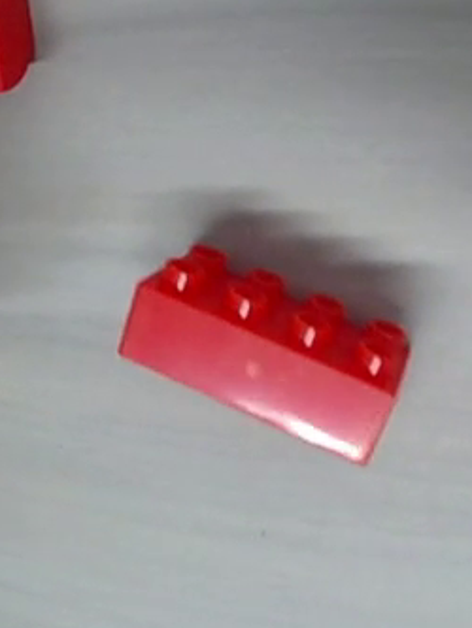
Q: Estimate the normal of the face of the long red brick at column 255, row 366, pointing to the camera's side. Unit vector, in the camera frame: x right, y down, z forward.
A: (-0.31, 0.25, -0.92)
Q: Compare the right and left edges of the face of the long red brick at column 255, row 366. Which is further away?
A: left
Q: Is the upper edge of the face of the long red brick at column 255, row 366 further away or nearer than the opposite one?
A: nearer
